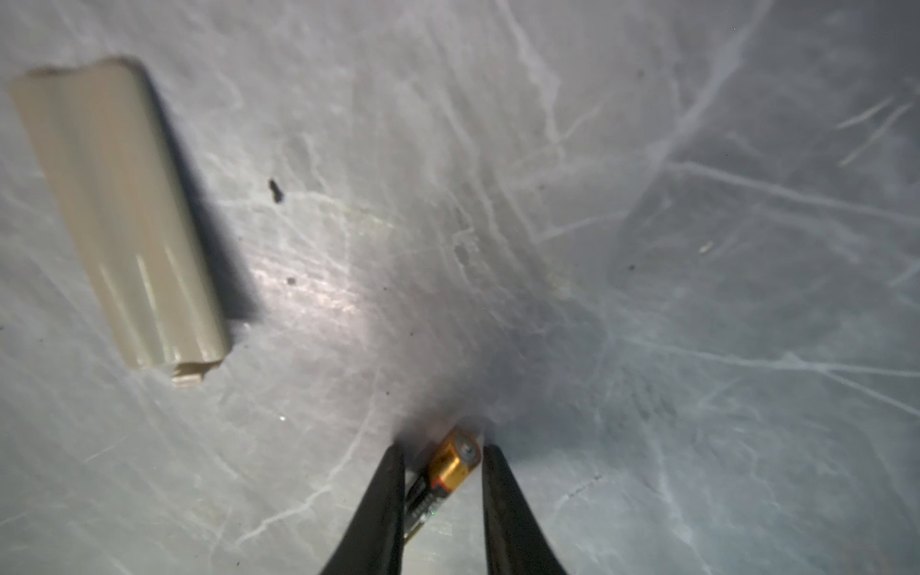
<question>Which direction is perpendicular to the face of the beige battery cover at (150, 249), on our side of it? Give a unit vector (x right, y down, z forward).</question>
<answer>[0.08, 0.27, -0.96]</answer>
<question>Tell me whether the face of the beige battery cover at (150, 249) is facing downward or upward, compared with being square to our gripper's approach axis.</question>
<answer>up</answer>
